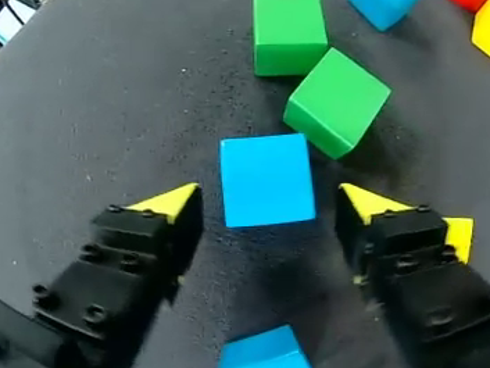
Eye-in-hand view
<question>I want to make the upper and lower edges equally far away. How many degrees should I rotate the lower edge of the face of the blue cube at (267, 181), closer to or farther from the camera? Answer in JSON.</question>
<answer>{"turn": "farther", "degrees": 4}</answer>
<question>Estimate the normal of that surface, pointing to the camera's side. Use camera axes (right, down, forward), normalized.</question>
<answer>x=-0.07, y=-0.06, z=-1.00</answer>
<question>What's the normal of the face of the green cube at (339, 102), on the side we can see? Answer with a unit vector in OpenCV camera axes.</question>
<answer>x=-0.04, y=-0.06, z=-1.00</answer>
